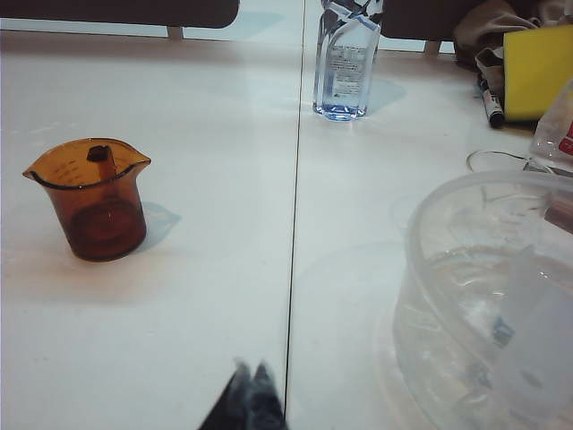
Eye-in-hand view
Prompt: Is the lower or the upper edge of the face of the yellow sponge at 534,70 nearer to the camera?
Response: lower

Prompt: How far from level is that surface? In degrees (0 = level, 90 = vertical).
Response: 42°

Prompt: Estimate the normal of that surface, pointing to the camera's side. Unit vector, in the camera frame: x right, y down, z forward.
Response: [-0.35, -0.22, -0.91]

